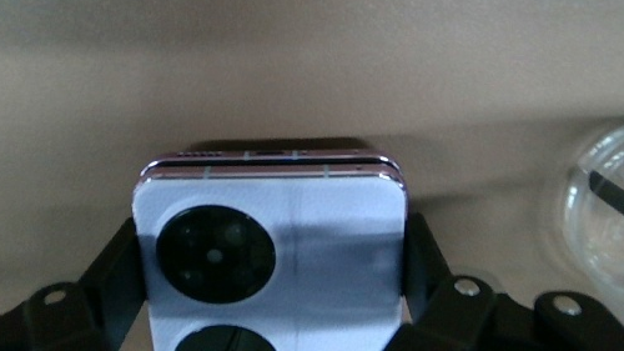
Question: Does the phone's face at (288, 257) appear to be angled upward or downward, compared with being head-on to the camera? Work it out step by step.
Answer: Normal (right, down, forward): [0.07, 0.48, -0.87]
Result: Down

